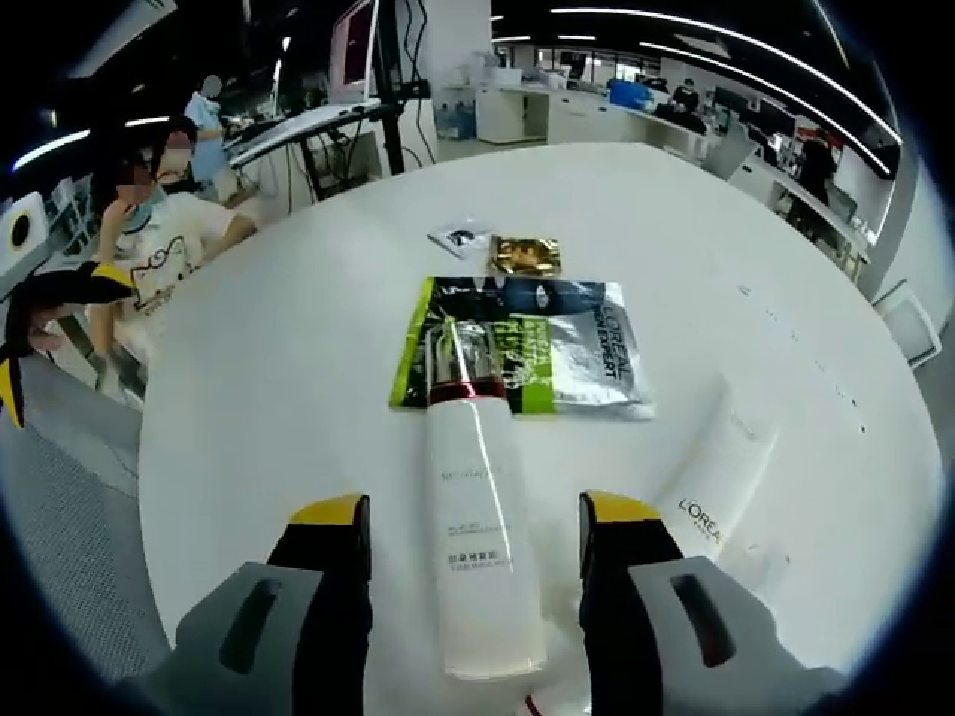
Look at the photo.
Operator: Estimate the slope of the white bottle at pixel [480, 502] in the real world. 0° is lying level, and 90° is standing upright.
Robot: 1 degree
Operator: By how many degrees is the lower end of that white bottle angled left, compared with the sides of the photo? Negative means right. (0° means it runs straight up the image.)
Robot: -7
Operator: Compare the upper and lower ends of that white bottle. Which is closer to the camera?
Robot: Lower
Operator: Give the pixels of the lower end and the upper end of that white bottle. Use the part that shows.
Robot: [503, 677] and [458, 321]
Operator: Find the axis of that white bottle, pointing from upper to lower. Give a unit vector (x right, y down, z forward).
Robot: [0.12, 0.77, -0.63]
